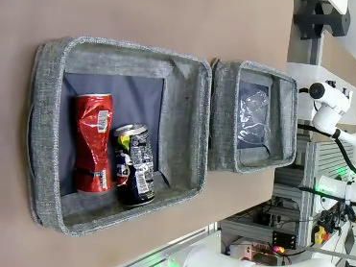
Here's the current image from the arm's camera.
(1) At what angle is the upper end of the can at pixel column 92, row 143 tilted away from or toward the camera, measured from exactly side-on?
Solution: toward by 8°
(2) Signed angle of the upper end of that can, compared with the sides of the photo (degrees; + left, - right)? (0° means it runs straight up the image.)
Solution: -3
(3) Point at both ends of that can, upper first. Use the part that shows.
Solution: column 96, row 94 and column 90, row 192
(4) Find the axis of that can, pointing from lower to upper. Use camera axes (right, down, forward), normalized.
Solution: (0.10, -0.99, -0.09)
